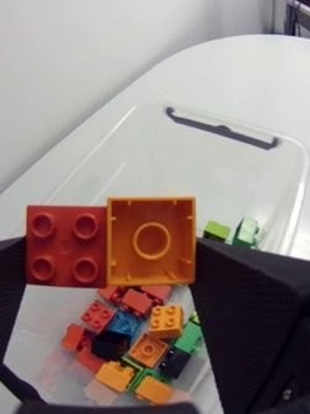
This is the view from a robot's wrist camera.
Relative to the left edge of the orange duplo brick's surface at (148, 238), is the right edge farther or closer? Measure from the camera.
Farther

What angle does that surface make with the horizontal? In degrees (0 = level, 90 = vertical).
37 deg

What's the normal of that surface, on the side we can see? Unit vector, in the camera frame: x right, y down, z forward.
[0.17, 0.01, -0.99]

